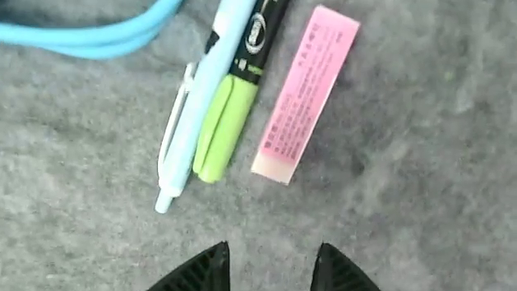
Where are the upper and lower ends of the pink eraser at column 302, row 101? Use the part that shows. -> column 341, row 14 and column 267, row 178
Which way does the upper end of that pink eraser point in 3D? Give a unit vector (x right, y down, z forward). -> x=0.39, y=-0.90, z=-0.21
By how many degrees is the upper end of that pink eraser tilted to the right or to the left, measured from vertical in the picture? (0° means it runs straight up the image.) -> Right by 24 deg
